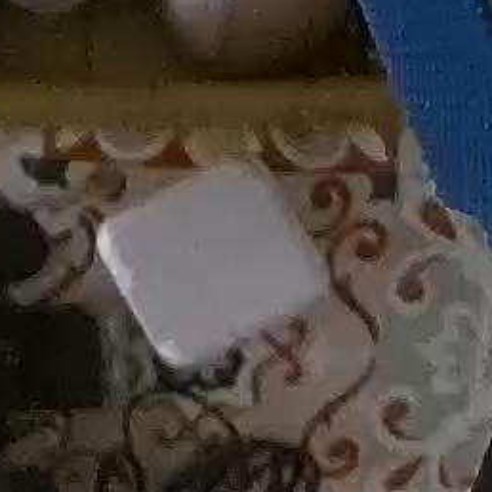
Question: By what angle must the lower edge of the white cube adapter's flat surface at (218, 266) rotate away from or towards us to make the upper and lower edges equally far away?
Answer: Turn it towards us by 6°

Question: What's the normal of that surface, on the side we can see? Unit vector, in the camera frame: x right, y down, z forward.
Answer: x=0.05, y=0.08, z=-1.00

